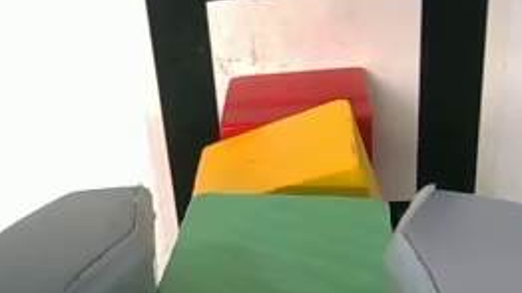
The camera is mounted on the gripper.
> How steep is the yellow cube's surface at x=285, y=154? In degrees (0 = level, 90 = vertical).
82 degrees.
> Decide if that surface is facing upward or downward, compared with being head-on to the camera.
Up.
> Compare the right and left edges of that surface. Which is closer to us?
Right.
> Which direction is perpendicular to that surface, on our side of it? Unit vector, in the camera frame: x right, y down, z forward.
x=-0.34, y=-0.81, z=-0.48
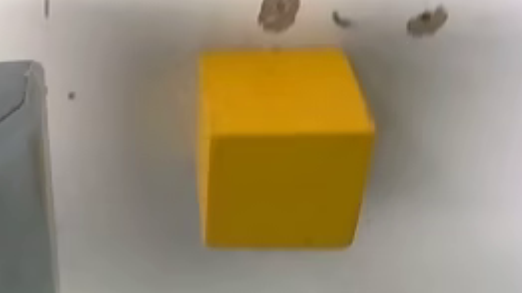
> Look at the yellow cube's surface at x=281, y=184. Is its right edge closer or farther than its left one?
Farther.
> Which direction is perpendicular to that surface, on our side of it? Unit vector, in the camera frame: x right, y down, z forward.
x=0.16, y=0.56, z=-0.81
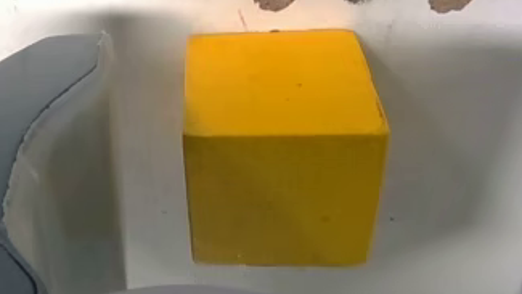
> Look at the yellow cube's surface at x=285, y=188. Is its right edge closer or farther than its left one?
Farther.
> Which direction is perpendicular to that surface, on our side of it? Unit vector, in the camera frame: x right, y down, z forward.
x=0.15, y=0.52, z=-0.84
